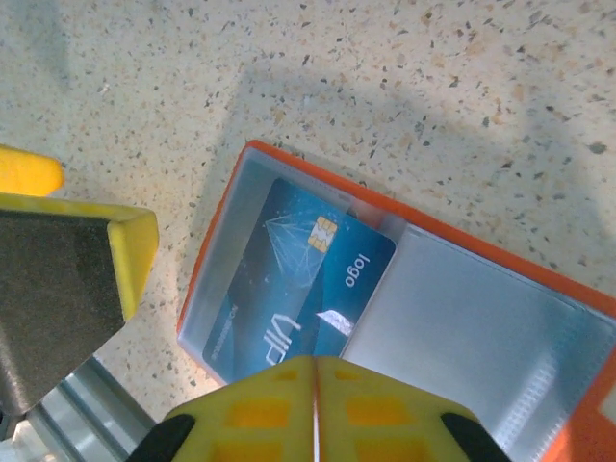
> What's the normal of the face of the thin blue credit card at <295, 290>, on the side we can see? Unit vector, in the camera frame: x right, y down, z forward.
[-0.47, -0.02, -0.88]
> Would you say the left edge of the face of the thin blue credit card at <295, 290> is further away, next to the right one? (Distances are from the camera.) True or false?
true
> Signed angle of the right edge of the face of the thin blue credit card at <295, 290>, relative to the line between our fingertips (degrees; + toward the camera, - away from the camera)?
27
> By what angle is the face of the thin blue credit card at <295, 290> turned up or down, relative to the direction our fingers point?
up by 27 degrees
